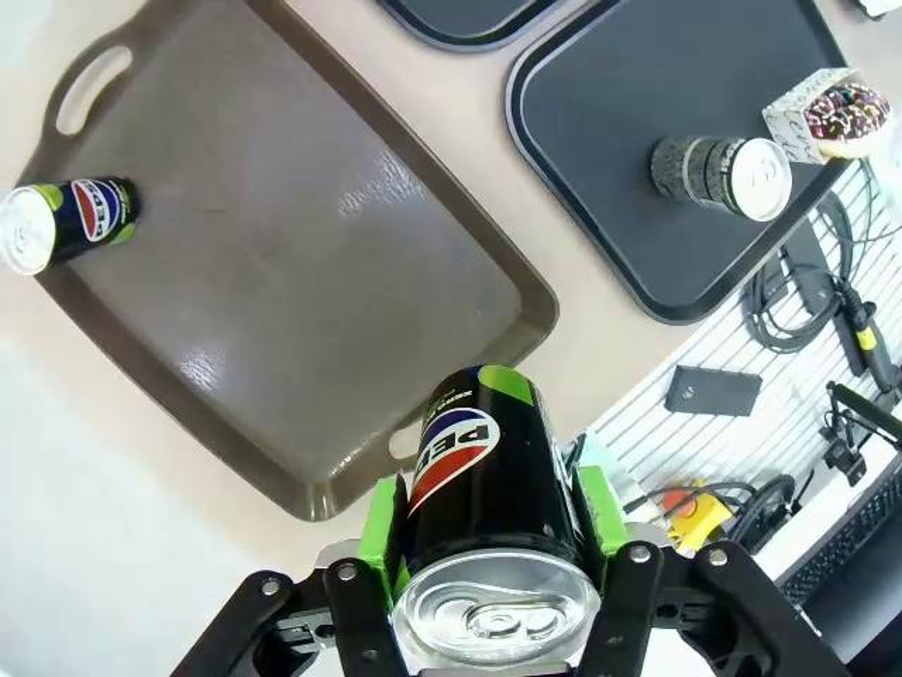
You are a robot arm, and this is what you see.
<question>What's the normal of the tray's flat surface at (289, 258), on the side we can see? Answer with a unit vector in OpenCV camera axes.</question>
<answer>[0.12, 0.35, -0.93]</answer>
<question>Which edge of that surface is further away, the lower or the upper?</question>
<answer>Lower</answer>
